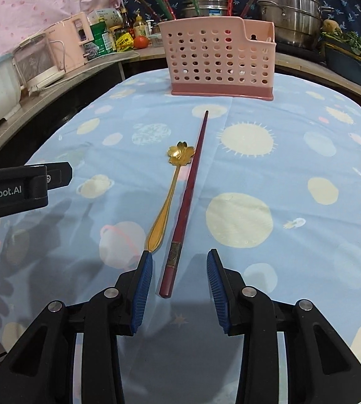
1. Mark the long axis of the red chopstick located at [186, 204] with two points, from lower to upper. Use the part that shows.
[164, 297] and [207, 110]
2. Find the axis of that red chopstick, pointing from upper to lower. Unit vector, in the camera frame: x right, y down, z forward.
x=-0.20, y=0.79, z=-0.58
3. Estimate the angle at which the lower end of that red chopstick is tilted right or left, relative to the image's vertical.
13° left
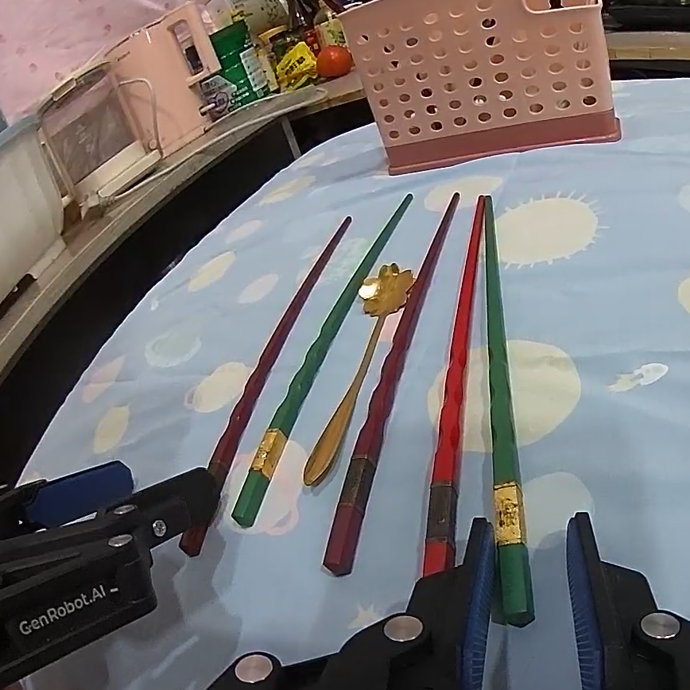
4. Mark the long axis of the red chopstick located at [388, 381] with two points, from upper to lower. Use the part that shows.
[457, 193] and [334, 574]
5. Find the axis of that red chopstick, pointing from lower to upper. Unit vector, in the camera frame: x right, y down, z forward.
x=0.30, y=-0.66, z=0.69
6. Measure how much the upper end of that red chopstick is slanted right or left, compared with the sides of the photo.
18° right
